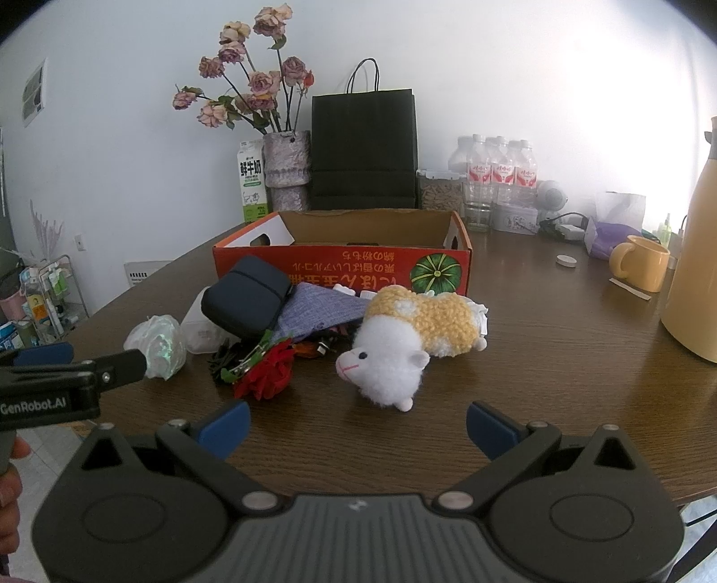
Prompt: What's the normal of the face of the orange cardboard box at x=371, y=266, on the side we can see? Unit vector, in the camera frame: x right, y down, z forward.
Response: [-0.18, 0.45, -0.88]

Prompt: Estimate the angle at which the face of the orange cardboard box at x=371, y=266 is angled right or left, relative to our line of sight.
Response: 9 degrees left

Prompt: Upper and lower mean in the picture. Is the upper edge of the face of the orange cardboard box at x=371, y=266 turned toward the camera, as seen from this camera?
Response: yes

